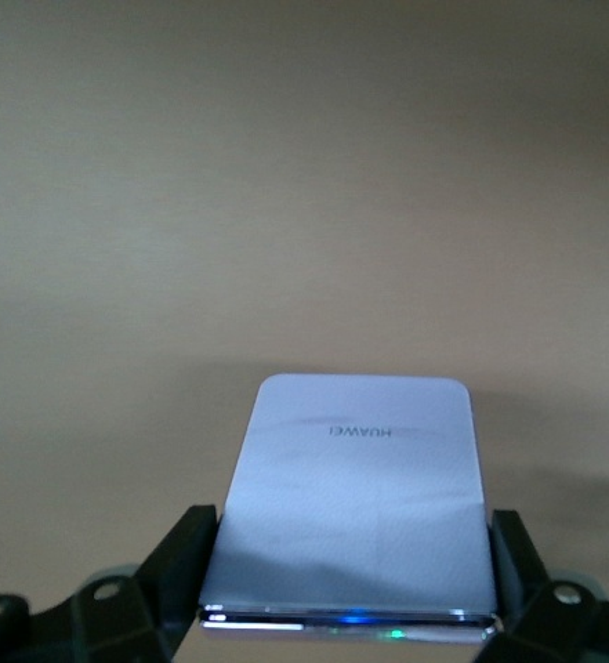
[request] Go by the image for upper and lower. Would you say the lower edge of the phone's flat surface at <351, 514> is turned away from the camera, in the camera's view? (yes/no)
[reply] no
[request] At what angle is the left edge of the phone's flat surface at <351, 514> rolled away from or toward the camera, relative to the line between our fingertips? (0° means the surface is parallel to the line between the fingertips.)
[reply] 2° toward
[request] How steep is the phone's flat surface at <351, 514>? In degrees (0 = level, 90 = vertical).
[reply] 54°
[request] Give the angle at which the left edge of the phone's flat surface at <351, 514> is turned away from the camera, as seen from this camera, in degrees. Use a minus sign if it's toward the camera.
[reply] 2
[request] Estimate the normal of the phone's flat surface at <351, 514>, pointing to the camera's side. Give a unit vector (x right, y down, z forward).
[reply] x=-0.08, y=-0.79, z=-0.61
